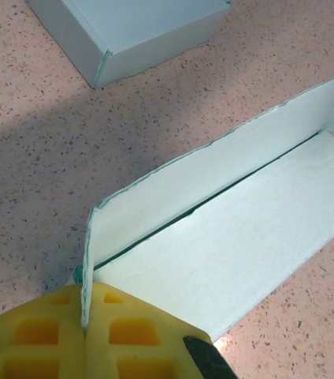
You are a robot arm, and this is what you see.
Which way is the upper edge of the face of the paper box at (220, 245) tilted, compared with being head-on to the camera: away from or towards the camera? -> Away.
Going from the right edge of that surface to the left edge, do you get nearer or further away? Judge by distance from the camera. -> Nearer.
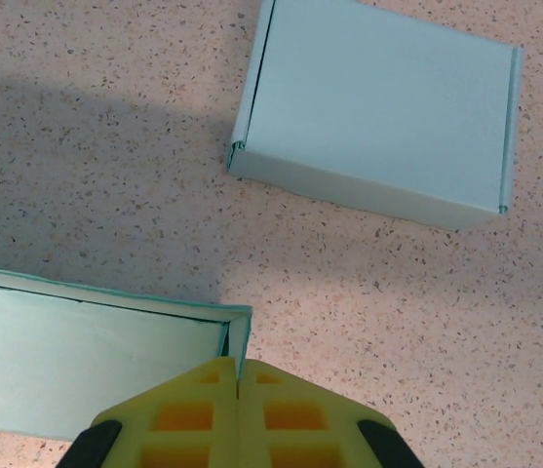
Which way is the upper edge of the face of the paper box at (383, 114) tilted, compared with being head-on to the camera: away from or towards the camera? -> Away.
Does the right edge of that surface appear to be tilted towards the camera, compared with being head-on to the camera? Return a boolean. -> False
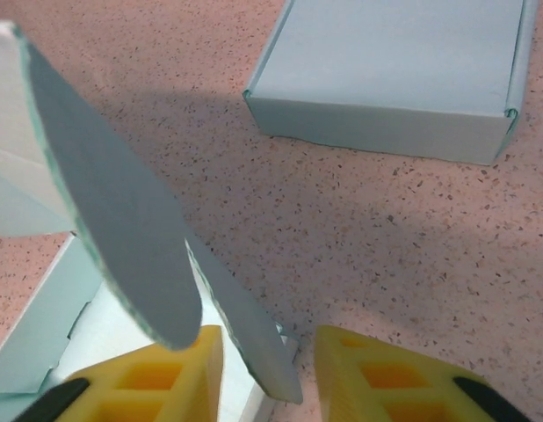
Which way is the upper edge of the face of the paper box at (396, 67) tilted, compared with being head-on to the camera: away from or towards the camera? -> Away.
